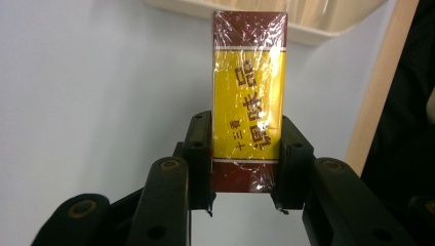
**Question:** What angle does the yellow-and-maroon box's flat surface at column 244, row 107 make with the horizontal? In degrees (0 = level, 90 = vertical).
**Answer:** 3 degrees

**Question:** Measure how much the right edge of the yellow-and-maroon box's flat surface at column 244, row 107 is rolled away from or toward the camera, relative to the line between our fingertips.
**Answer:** Toward by 2 degrees

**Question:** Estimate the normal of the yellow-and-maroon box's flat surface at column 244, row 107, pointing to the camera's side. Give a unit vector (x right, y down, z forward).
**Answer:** [-0.04, 0.09, -1.00]

